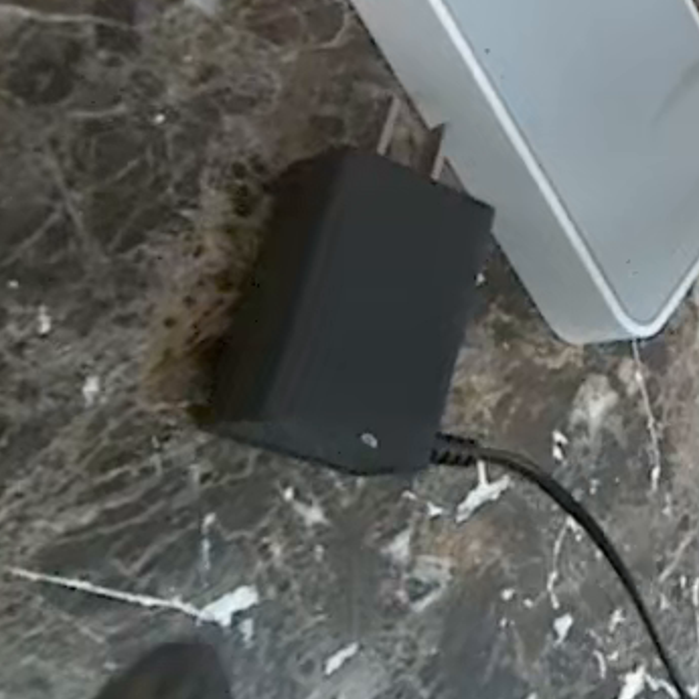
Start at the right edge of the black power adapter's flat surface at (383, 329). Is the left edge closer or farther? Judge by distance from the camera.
closer
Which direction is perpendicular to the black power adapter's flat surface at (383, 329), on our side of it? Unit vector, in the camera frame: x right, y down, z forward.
(0.52, -0.05, -0.85)
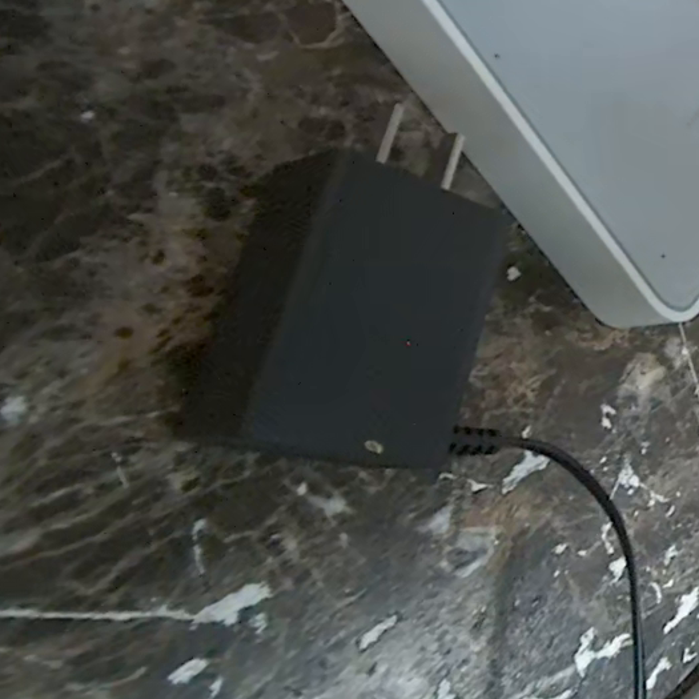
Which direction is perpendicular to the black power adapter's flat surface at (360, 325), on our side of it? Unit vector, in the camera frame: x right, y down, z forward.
(0.41, -0.05, -0.91)
